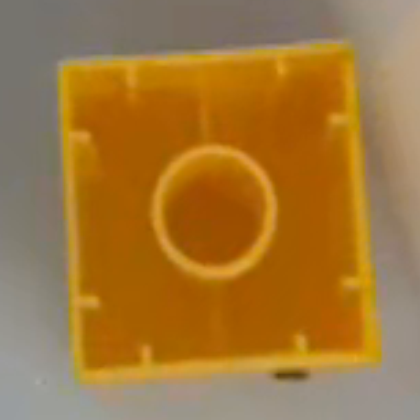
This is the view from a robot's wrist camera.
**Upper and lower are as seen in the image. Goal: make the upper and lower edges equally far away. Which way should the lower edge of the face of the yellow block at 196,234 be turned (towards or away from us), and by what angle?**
turn it 3° away from us

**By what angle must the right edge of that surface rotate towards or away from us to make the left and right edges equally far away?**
turn it 2° away from us

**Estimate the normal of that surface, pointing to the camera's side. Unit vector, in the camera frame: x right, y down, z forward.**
[-0.03, -0.06, -1.00]

